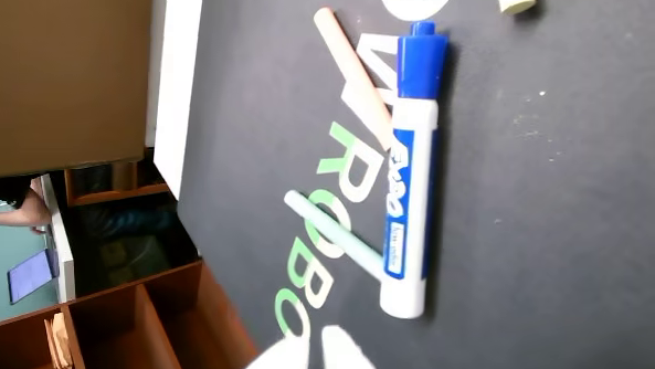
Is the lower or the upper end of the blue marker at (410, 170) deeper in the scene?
The lower end
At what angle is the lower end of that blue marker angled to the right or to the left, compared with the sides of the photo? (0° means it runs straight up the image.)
5 degrees to the left
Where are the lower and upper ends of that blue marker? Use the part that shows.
(398, 317) and (424, 21)
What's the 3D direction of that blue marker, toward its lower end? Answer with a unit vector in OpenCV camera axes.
[-0.04, 0.97, 0.26]
